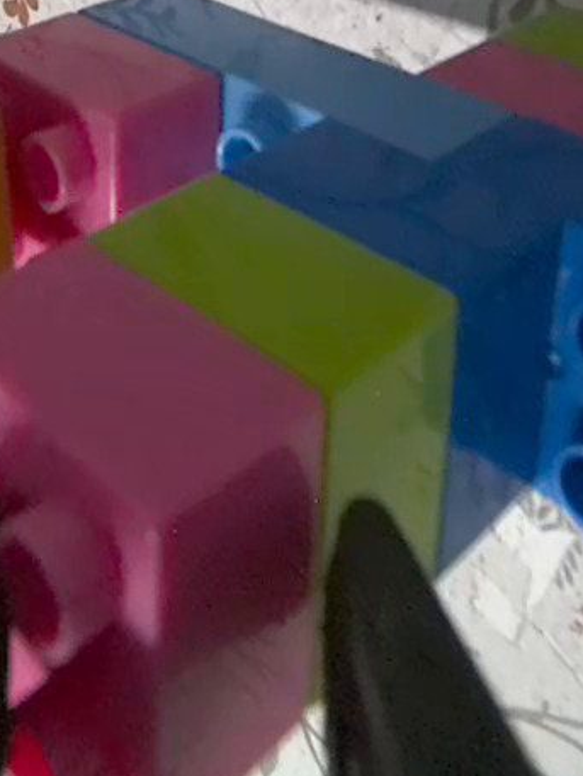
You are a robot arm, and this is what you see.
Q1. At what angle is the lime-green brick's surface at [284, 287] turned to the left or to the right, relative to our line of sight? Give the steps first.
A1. Normal (right, down, forward): x=0.07, y=-0.79, z=-0.61
Result: 7° right

